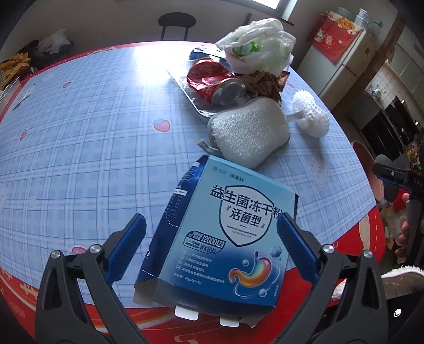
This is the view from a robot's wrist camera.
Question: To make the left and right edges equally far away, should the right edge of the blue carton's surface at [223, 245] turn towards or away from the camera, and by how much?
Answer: Turn it 14° towards the camera.

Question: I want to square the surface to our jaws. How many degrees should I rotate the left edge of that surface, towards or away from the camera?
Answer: Turn it 10° away from the camera.

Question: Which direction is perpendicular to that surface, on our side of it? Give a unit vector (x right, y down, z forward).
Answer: [0.18, -0.50, -0.85]

